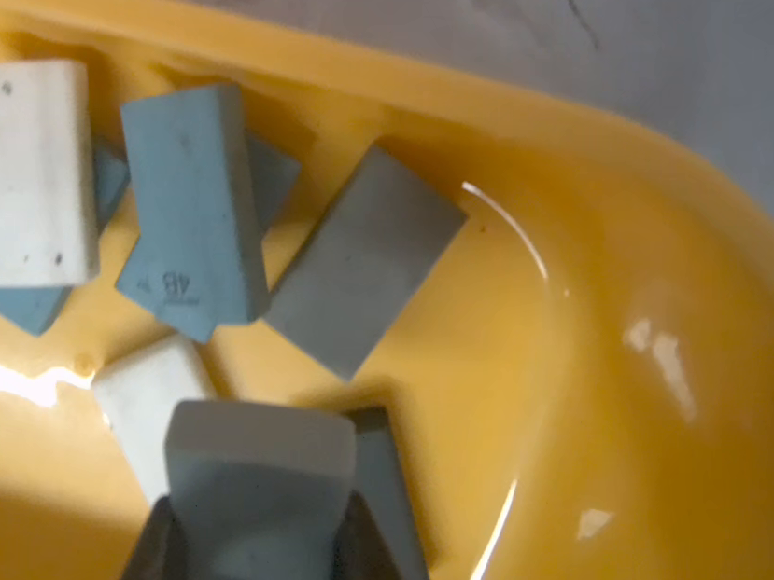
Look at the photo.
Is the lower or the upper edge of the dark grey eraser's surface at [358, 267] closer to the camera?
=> Upper.
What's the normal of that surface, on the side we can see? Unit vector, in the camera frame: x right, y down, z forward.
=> [0.09, 0.30, -0.95]
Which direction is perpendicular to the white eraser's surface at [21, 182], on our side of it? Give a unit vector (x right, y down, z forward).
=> [0.09, 0.27, -0.96]
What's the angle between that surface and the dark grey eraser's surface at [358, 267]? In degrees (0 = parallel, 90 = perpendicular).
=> 2 deg.
